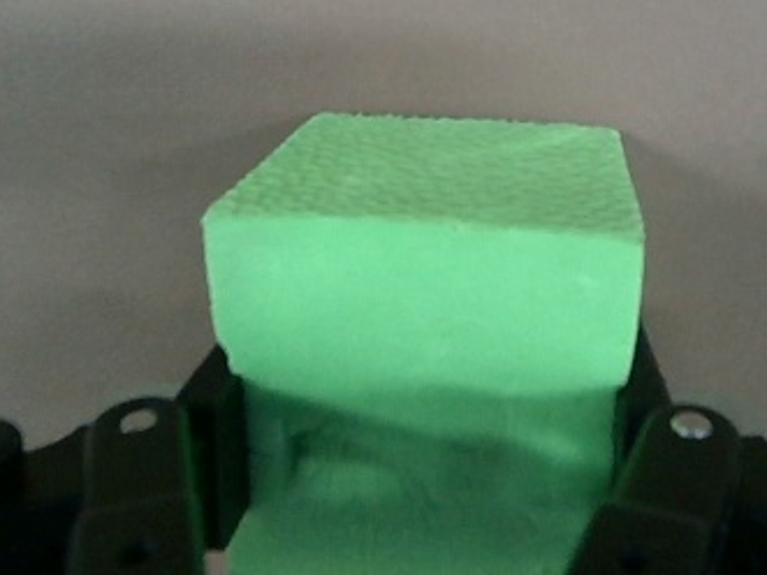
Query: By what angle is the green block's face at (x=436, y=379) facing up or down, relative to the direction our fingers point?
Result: 8° down
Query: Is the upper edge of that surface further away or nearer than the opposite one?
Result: nearer
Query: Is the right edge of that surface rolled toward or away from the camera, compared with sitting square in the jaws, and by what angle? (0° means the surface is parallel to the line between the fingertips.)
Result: 2° toward
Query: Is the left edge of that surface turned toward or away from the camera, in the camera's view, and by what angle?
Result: 7° away
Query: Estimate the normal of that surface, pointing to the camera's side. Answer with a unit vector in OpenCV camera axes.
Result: [-0.15, 0.48, -0.87]
